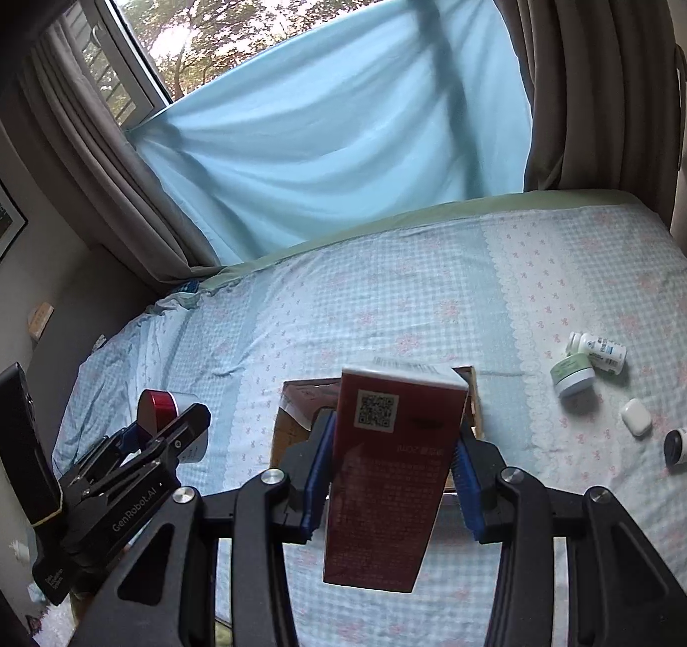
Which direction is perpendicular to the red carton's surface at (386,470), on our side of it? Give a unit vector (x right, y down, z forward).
[-0.16, -0.01, -0.99]
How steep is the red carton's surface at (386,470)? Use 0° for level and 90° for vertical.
38 degrees
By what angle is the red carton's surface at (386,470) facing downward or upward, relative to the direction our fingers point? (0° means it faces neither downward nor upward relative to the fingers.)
12 degrees up
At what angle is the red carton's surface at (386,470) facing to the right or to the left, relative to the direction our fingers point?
1 degree left
